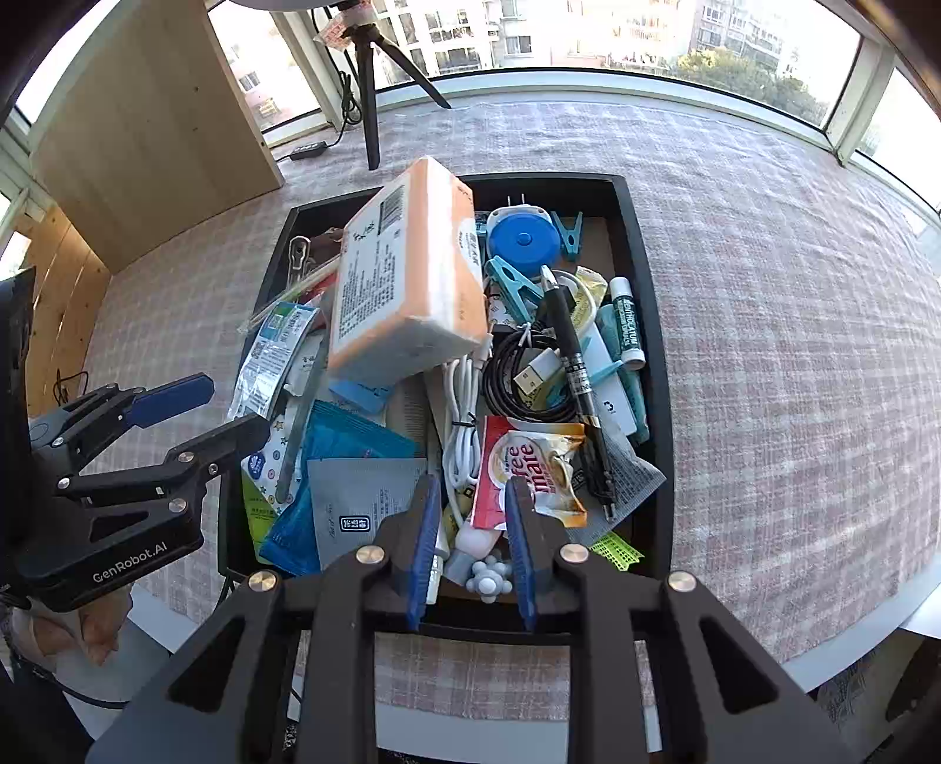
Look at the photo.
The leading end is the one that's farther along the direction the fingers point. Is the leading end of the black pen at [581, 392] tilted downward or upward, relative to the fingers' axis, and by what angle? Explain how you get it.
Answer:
Ends: upper [544, 265]; lower [608, 520]
Axis, lower to upper (right, down, forward): [-0.23, -0.96, 0.12]
Fingers: [0.00, -0.23, 0.97]
Result: 69 degrees upward
